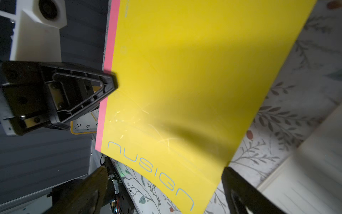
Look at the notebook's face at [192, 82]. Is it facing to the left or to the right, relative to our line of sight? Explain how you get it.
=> Normal (right, down, forward): [-0.37, 0.26, -0.89]
Result: left
